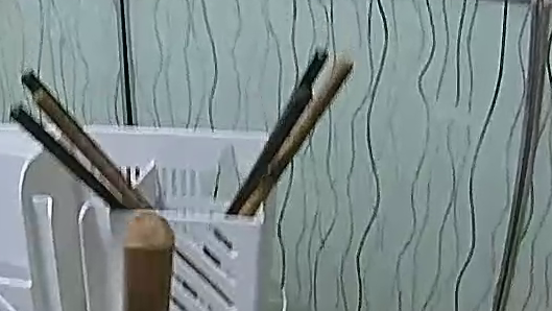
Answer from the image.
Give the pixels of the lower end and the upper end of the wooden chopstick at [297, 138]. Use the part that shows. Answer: [243, 218] and [349, 59]
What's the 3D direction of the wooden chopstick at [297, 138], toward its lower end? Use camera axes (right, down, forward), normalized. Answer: [-0.49, 0.74, 0.46]
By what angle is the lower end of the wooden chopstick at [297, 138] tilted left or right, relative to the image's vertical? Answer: 34 degrees left
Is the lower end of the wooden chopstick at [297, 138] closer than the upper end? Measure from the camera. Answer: no
